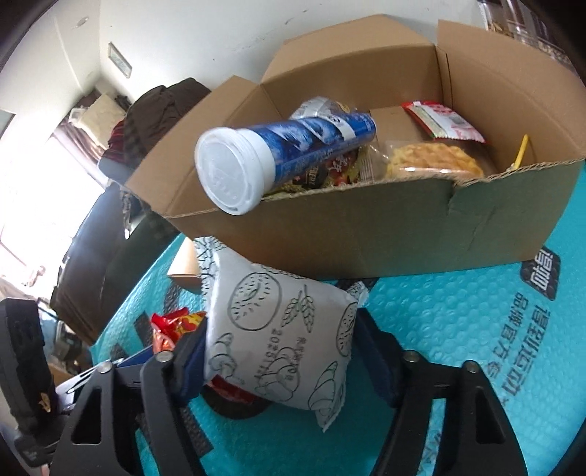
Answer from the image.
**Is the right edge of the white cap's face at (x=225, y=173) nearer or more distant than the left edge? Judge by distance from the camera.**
nearer

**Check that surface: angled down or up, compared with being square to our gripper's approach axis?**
down

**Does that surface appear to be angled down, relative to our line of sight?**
yes

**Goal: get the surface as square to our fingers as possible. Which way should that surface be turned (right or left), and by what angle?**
turn it right by 35 degrees

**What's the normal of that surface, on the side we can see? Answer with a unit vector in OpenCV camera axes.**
[-0.52, 0.50, -0.69]

